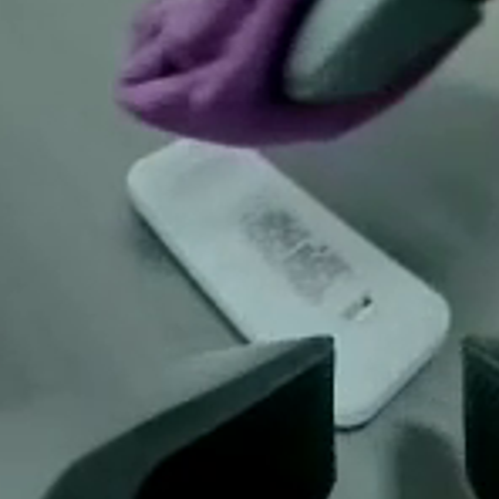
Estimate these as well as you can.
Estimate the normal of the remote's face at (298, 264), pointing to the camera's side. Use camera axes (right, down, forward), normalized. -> x=-0.12, y=-0.59, z=-0.80
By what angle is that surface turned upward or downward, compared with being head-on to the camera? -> 34 deg up
